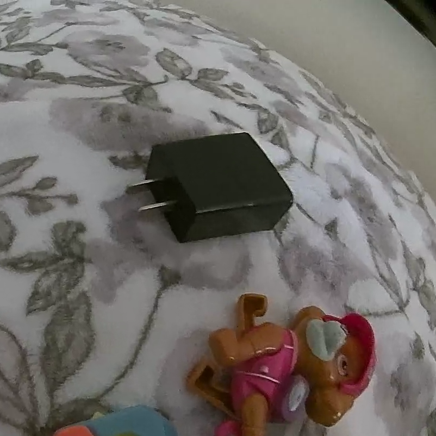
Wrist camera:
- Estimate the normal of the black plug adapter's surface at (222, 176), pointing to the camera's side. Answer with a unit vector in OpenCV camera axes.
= (0.35, -0.51, -0.79)
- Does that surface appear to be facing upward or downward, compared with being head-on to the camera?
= upward
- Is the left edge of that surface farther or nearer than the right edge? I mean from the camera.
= nearer
